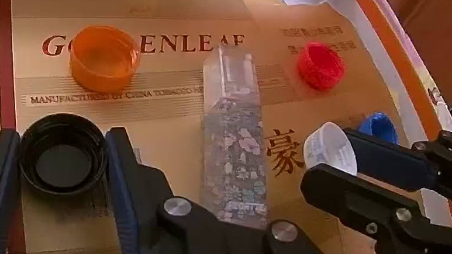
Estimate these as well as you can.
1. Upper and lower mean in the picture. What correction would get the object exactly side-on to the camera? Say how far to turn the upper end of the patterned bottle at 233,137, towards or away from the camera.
turn it towards the camera by 25°
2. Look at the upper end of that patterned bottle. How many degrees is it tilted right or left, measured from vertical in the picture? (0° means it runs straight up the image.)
left by 2°
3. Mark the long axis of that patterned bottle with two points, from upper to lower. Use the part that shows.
227,43 and 232,231
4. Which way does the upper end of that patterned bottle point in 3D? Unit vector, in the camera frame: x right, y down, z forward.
[-0.05, -0.90, 0.42]
